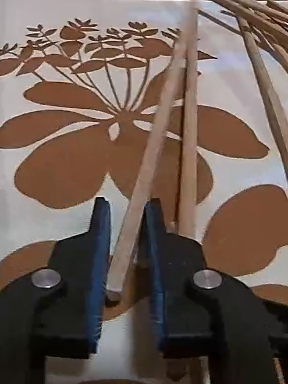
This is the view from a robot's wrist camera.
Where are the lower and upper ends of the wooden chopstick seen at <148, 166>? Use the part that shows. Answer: <108, 301> and <185, 29>
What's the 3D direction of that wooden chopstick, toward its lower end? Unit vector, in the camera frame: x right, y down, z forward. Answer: (-0.21, 0.76, -0.62)
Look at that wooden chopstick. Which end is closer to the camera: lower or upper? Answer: Lower.
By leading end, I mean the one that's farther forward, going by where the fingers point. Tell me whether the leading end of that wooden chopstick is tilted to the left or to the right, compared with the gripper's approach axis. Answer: Right.
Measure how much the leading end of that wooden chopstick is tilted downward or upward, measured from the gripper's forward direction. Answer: Up by 25°.
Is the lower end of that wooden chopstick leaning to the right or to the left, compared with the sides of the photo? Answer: Left.
